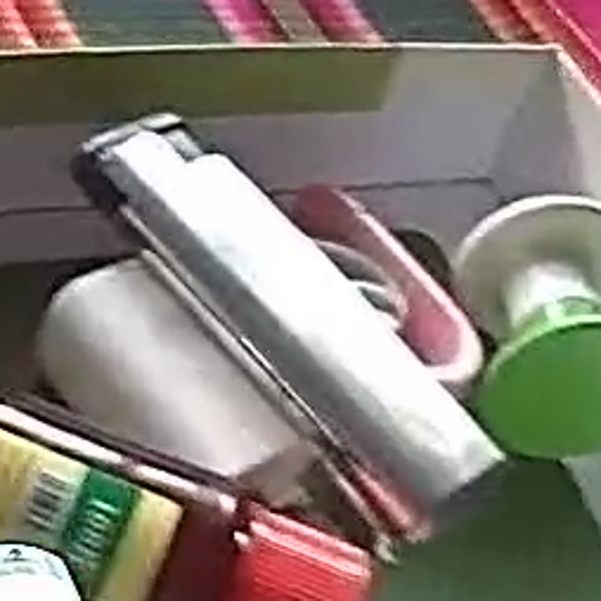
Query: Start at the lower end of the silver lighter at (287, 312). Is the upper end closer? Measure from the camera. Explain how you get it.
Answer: Ends: upper (105, 124); lower (465, 503)
Axis, lower to upper (right, down, forward): x=-0.67, y=-0.69, z=0.29
Result: no
